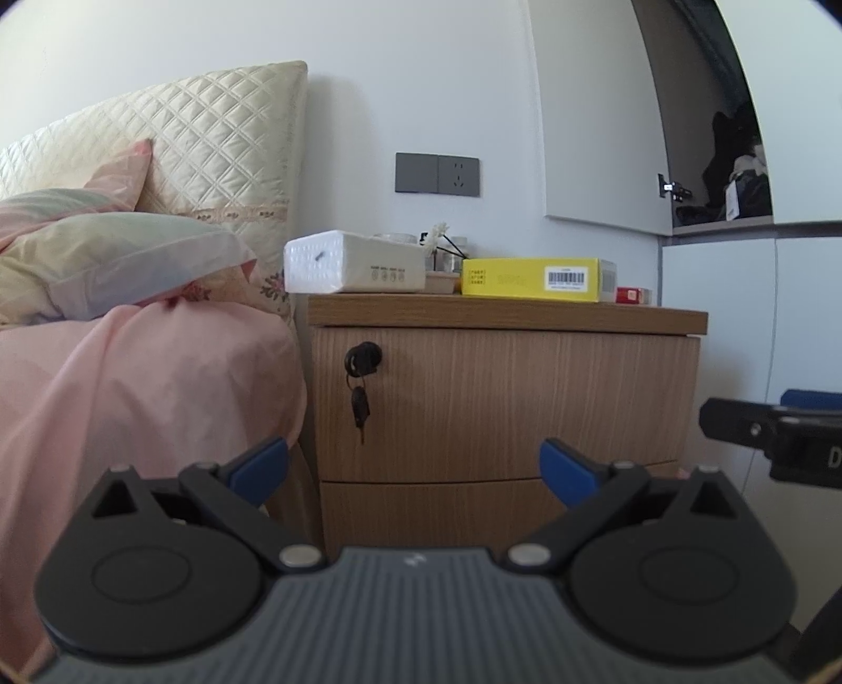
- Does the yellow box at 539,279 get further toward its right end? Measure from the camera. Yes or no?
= No
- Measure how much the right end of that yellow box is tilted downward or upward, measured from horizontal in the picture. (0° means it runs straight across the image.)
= 2° down
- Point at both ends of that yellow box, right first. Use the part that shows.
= 616,282 and 462,278
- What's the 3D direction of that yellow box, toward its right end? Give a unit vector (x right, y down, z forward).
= x=0.68, y=0.11, z=-0.72
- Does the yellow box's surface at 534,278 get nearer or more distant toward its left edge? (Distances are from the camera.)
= More distant
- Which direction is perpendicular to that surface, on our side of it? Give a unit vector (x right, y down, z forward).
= x=-0.73, y=0.02, z=-0.68
